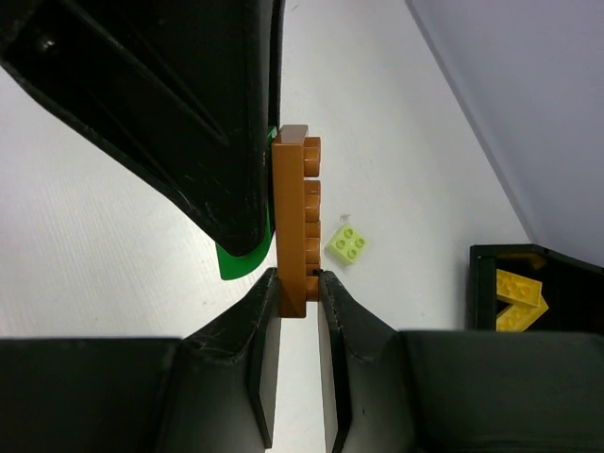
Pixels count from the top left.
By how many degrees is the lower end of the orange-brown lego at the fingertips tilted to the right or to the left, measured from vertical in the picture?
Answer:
right by 2°
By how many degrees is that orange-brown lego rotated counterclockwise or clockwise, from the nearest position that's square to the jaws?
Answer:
CCW by 1°
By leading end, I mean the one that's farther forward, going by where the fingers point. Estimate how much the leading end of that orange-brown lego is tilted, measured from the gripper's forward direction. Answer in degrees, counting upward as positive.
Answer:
61
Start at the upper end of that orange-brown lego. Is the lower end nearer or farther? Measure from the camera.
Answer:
farther
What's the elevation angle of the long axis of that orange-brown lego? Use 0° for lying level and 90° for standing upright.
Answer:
33°
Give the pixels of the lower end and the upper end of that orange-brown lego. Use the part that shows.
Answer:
(301, 317) and (293, 125)
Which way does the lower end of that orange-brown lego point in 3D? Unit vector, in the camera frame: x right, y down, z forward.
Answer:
[0.03, 0.94, 0.34]
